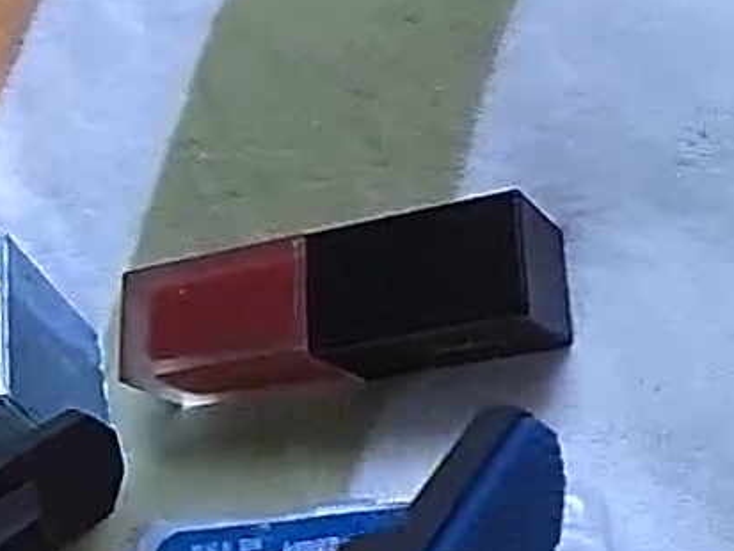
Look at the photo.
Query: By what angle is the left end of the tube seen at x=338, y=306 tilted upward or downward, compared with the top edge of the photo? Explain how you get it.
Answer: Ends: left x=113, y=350; right x=567, y=259
Result: Downward by 11 deg
